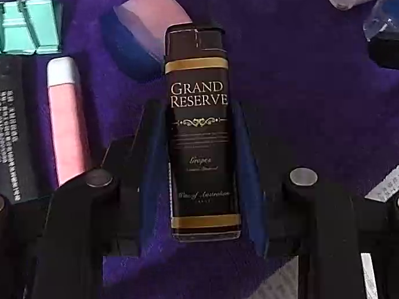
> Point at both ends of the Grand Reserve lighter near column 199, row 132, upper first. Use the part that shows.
column 192, row 21 and column 207, row 241
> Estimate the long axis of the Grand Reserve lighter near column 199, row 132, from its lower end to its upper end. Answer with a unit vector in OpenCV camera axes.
[-0.06, -0.99, 0.14]
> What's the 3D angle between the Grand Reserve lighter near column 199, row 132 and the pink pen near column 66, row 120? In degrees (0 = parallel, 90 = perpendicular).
10°.
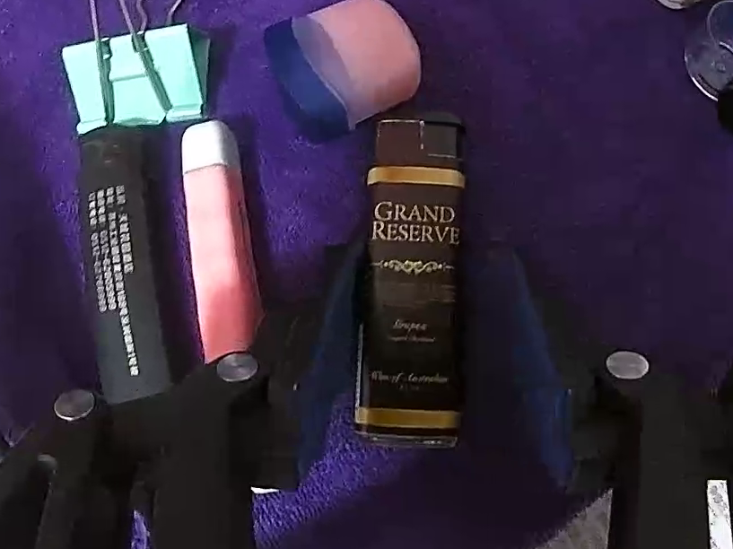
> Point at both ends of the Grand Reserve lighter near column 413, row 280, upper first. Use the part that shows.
column 420, row 113 and column 407, row 445
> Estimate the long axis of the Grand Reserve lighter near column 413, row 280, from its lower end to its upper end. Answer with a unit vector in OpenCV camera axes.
[0.07, -0.98, 0.17]
